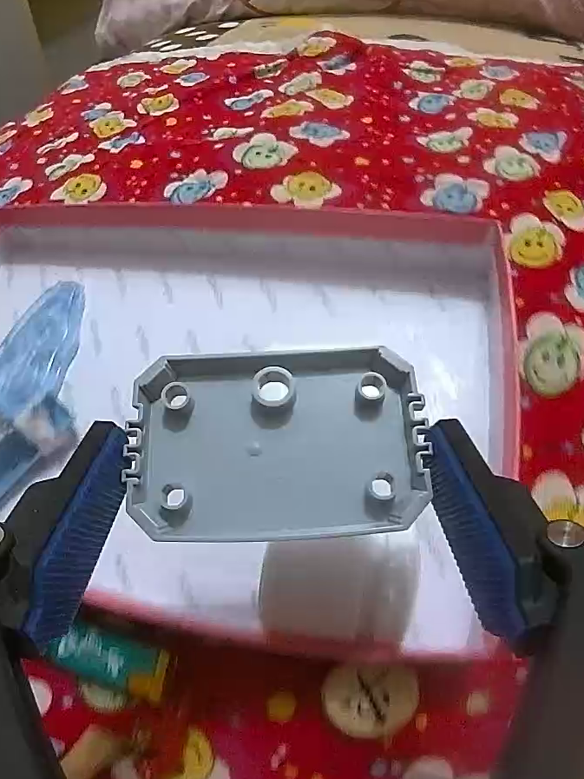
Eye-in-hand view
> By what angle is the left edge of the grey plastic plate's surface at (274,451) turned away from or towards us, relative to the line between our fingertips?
Away by 2 deg.
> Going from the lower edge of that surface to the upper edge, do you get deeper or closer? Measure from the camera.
Deeper.
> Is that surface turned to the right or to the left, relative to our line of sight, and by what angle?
Left by 2 deg.
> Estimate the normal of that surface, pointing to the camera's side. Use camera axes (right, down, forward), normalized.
x=-0.01, y=-0.45, z=-0.90
